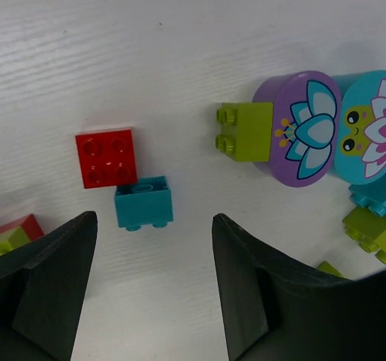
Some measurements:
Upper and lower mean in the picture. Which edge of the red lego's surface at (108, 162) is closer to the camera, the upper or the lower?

Upper

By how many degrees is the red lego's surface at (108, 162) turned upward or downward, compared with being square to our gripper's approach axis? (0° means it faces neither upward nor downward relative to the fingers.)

Up by 34°

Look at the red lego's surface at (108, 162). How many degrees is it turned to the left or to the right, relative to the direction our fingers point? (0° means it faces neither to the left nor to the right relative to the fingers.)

Right by 9°

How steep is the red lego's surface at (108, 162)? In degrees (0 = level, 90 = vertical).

2°

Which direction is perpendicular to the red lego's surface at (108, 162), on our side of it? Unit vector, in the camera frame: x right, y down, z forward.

[0.22, 0.27, -0.94]

